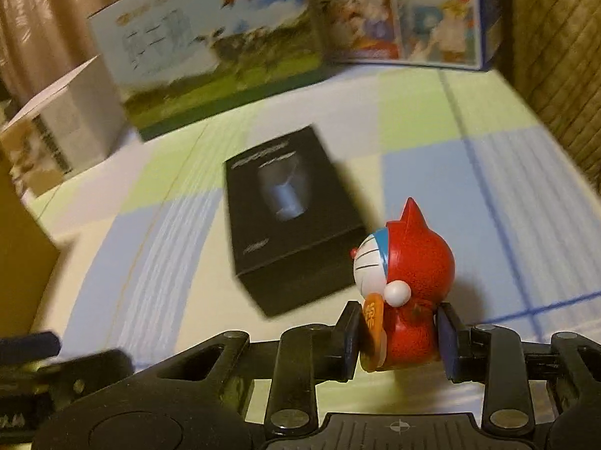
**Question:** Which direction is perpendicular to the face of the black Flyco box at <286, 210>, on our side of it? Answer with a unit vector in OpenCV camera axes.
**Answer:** x=-0.32, y=-0.67, z=-0.67

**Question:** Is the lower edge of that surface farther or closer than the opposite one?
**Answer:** closer

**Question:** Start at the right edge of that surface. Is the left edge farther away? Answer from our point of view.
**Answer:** yes

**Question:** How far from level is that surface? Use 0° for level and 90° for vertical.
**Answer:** 1 degree

